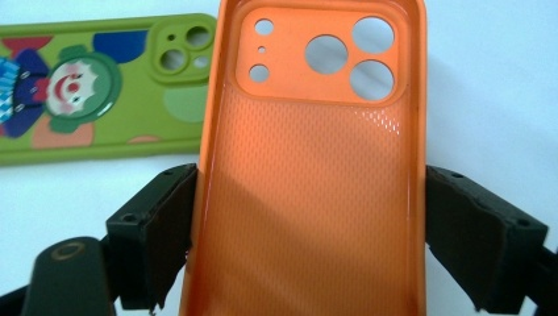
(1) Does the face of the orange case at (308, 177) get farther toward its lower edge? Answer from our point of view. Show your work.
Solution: Normal (right, down, forward): (-0.04, -0.21, -0.98)
Result: No.
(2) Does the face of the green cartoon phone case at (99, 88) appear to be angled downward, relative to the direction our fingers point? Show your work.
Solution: Normal (right, down, forward): (-0.03, -0.23, -0.97)
Fingers: (0.00, -0.31, 0.95)
Result: No.
